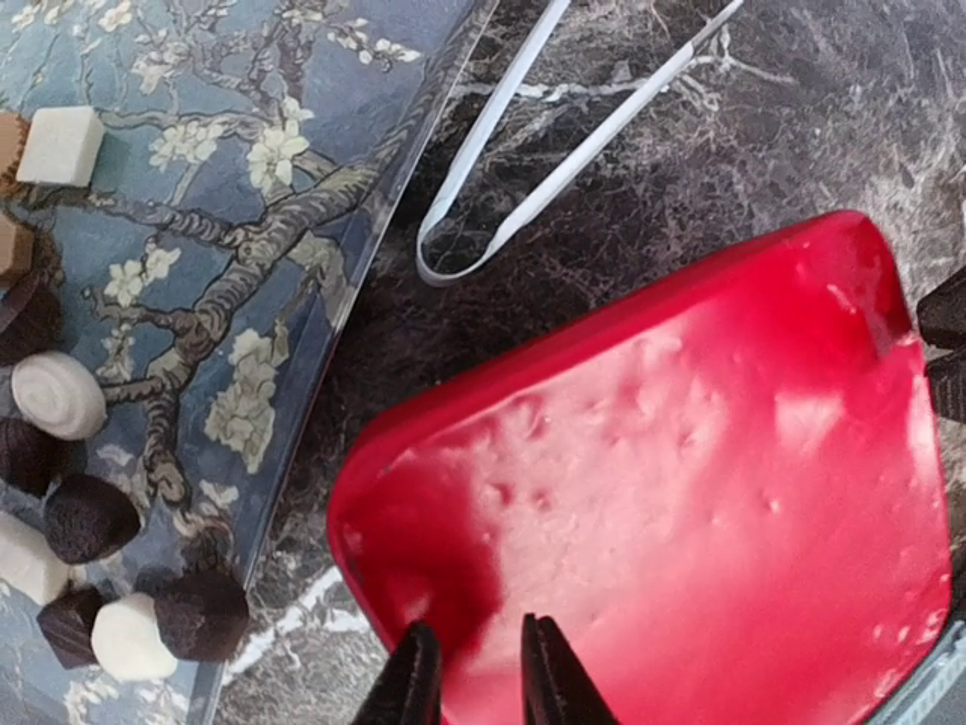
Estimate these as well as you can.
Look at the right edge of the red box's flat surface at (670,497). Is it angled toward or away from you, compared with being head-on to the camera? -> away
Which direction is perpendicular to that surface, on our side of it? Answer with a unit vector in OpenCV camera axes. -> x=0.19, y=0.01, z=-0.98
